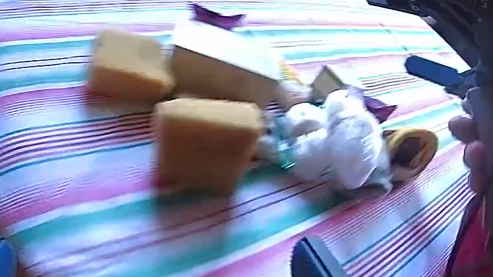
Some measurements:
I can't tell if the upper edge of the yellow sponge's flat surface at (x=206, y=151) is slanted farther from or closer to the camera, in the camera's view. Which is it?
Closer
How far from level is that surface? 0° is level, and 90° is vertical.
88°
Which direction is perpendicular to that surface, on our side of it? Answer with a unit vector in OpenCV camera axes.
[0.11, 0.72, -0.68]
